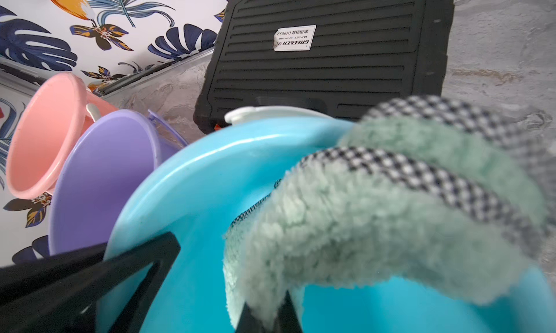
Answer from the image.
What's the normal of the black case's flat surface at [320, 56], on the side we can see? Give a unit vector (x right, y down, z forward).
x=-0.31, y=-0.27, z=-0.91
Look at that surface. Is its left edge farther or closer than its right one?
farther
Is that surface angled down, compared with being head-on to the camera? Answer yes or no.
no
